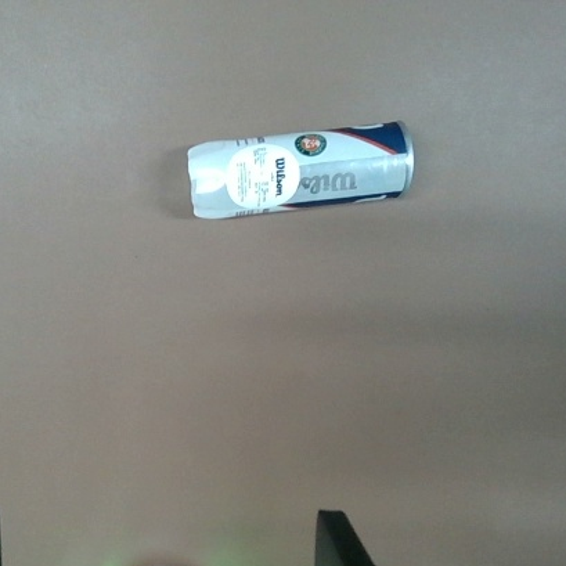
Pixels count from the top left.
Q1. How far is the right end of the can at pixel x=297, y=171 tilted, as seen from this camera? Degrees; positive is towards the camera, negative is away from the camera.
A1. -11

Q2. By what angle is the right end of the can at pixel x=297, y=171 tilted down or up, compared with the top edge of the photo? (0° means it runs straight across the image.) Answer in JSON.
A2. {"direction": "up", "degrees": 6}

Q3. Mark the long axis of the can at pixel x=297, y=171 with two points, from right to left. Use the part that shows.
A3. x=413, y=159 and x=190, y=183

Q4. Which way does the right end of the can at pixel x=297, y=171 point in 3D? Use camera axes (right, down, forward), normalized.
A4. x=0.98, y=-0.10, z=0.15

